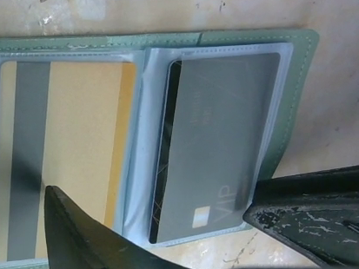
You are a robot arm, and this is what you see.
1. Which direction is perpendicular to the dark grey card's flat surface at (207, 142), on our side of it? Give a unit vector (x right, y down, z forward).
(0.63, 0.28, -0.72)
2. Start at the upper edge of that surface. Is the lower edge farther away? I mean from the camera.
Yes
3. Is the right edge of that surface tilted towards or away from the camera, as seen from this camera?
Away from the camera
